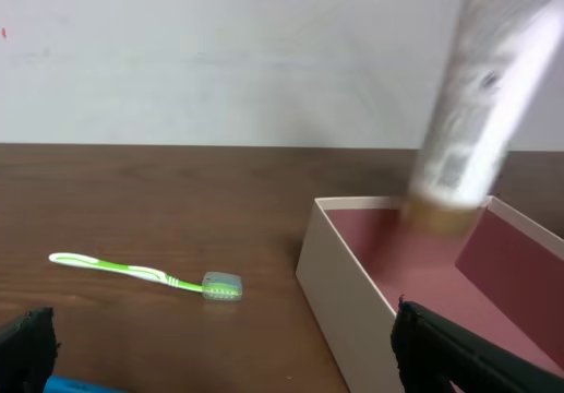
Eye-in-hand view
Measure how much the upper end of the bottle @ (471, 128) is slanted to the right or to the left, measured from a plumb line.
Left by 3°.
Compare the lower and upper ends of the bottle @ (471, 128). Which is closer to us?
Upper.
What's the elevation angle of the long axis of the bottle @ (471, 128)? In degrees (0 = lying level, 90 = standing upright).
85°.
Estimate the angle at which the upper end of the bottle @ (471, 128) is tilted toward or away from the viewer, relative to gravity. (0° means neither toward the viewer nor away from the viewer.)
Away by 4°.
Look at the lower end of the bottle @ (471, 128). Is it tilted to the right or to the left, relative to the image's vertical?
Left.
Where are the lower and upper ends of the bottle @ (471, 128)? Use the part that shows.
(430, 231) and (523, 0)
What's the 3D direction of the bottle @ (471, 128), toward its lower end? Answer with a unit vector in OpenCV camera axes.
[-0.16, 0.89, 0.42]
